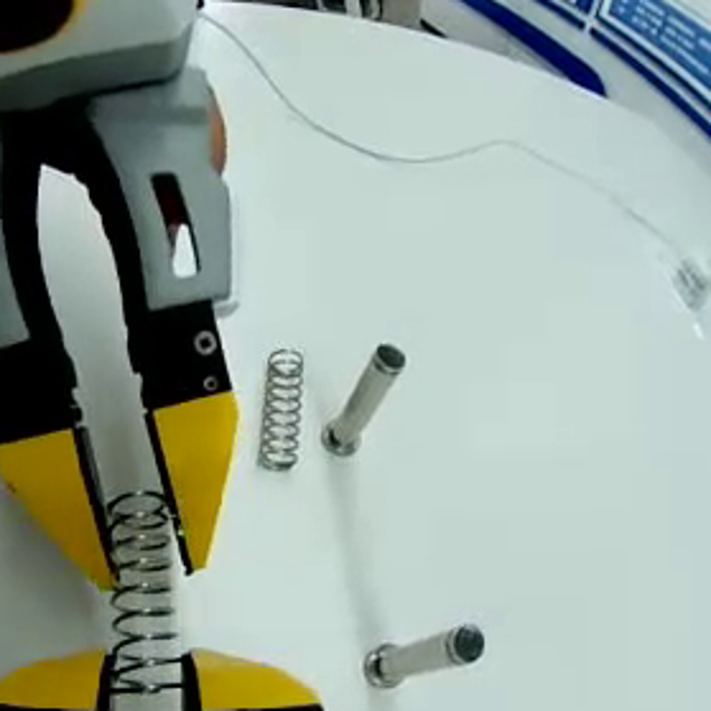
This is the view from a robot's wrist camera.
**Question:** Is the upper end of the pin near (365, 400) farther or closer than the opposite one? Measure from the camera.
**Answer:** closer

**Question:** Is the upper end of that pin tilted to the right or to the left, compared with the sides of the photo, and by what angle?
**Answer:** to the right by 32°

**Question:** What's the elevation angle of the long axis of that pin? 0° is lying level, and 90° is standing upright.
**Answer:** 89°

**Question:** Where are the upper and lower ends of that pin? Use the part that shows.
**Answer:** (397, 346) and (331, 452)

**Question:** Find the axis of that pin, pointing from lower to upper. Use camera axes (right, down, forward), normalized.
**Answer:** x=0.32, y=-0.59, z=-0.74

